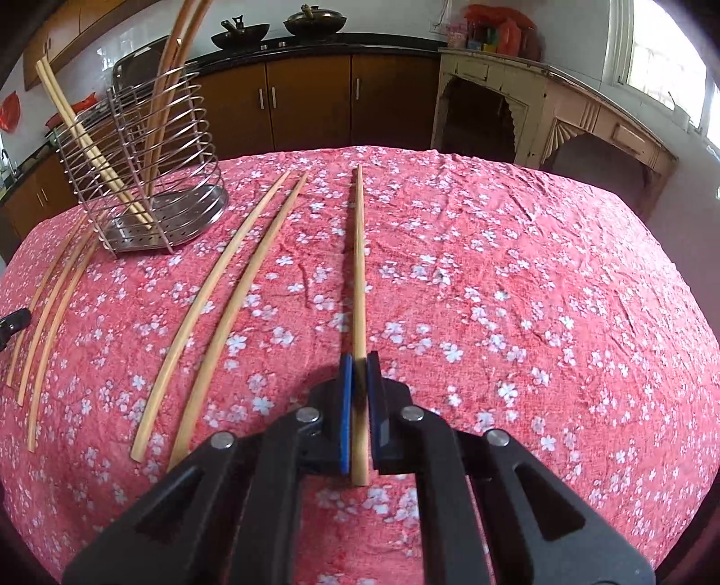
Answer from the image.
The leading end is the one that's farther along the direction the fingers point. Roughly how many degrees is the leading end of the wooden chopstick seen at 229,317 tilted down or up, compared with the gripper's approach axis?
up by 37°

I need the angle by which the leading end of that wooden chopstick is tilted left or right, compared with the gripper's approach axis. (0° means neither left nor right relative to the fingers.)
right by 10°

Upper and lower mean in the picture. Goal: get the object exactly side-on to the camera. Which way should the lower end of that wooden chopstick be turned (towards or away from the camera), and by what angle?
turn it away from the camera by 36°

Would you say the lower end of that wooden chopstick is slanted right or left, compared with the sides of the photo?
left

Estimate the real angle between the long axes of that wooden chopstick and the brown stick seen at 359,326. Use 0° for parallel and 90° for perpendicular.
9°

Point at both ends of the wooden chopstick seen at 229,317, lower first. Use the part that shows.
175,469 and 308,173

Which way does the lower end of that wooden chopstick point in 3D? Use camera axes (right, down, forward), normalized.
x=-0.14, y=0.77, z=-0.62

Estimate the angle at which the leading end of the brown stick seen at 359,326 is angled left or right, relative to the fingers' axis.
0°

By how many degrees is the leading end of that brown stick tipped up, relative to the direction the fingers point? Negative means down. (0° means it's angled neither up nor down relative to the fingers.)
36

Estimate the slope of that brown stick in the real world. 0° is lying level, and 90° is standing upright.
0°

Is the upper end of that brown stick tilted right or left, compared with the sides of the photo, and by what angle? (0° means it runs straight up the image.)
0°

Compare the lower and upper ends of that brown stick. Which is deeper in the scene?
the upper end

